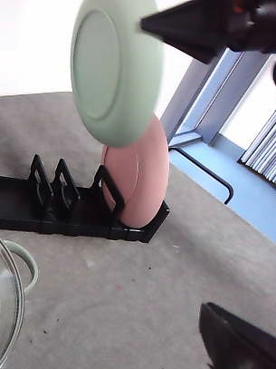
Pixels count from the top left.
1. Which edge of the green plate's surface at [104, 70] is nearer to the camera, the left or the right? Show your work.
Normal (right, down, forward): [-0.82, 0.19, -0.55]
Result: The right edge
